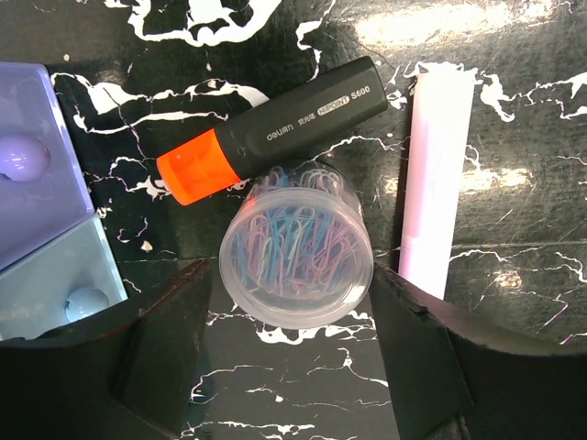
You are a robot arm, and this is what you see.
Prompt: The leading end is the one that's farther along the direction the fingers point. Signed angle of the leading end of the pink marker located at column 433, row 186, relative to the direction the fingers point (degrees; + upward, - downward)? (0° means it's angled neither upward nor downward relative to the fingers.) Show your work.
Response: Ends: upper column 445, row 69; lower column 420, row 295
Axis, lower to upper (right, down, forward): (-0.06, -0.91, -0.41)
Fingers: (0.01, -0.76, 0.66)
Result: 65

